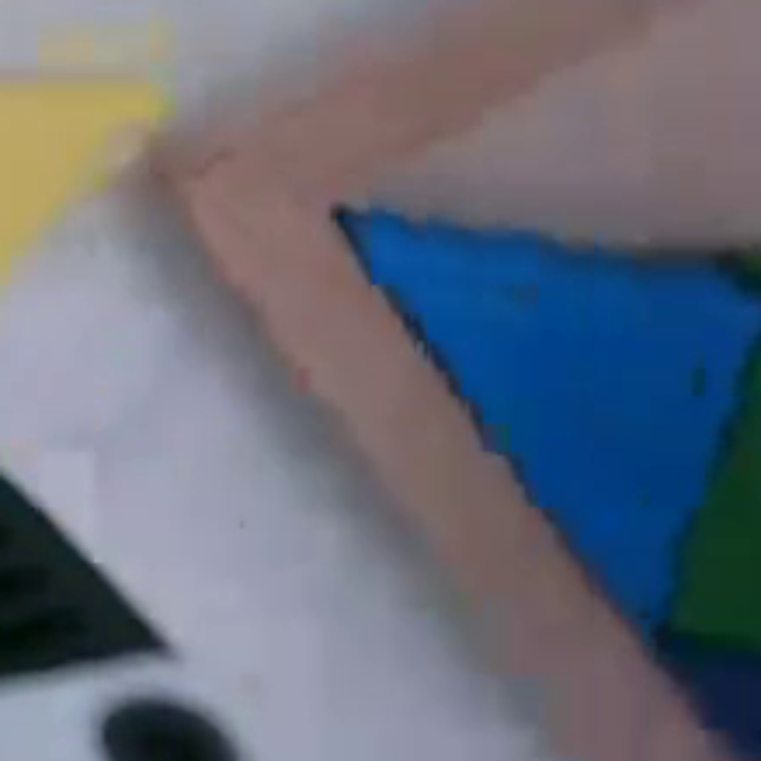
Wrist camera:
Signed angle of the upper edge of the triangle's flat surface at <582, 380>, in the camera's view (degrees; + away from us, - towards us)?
-33
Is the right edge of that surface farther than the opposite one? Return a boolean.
True
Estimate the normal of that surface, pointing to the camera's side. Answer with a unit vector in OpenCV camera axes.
(0.17, 0.54, -0.83)
